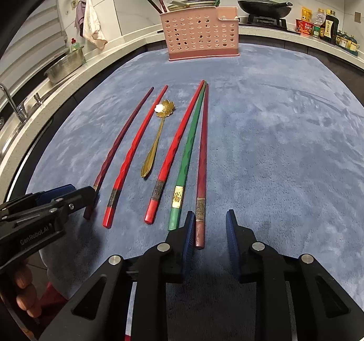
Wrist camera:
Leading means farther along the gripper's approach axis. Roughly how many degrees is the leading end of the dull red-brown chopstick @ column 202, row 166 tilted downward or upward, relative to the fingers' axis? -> up by 43°
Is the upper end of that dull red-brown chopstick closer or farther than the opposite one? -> farther
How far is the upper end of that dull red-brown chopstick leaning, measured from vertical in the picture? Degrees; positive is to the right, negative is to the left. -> 3
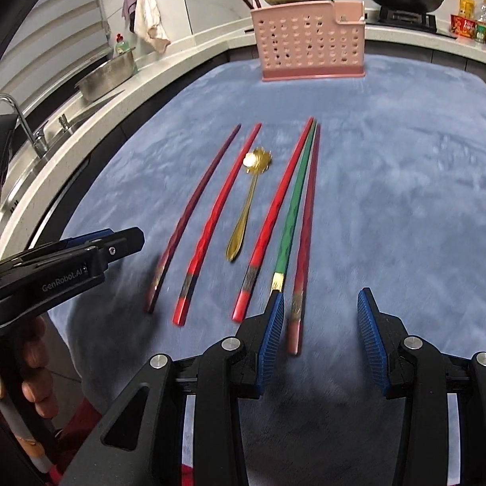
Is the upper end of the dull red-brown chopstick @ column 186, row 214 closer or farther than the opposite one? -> farther
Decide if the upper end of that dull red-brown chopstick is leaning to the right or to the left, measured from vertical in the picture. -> right
